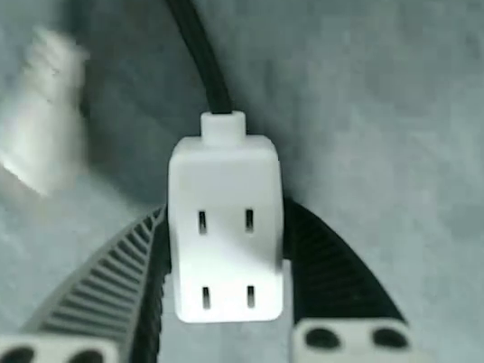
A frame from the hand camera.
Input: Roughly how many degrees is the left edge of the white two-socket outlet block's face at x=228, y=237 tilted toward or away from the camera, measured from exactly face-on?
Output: 0 degrees.
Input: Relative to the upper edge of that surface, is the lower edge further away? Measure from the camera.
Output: Yes.
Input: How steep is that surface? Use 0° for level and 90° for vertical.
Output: 10 degrees.
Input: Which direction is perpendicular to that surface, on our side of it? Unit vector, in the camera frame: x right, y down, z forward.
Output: [0.04, 0.30, -0.95]
